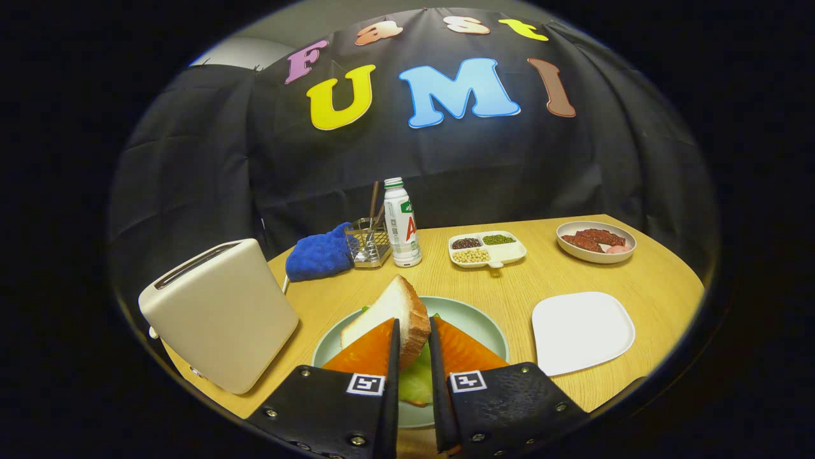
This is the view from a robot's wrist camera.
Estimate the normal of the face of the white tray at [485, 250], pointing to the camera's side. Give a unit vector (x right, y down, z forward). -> x=-0.19, y=-0.93, z=-0.32
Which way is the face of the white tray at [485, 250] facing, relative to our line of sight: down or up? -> up
